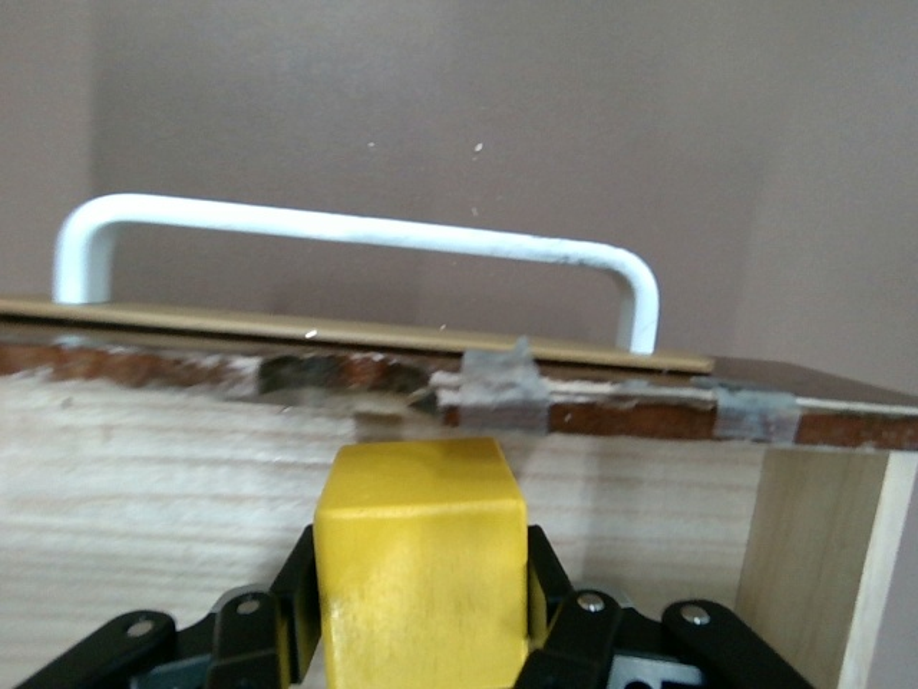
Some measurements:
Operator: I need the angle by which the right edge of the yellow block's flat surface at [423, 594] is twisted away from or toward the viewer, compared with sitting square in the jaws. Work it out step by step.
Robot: Normal (right, down, forward): x=0.09, y=0.08, z=-0.99
Line between the fingertips: x=1.00, y=-0.01, z=0.00
Result: Away by 5°
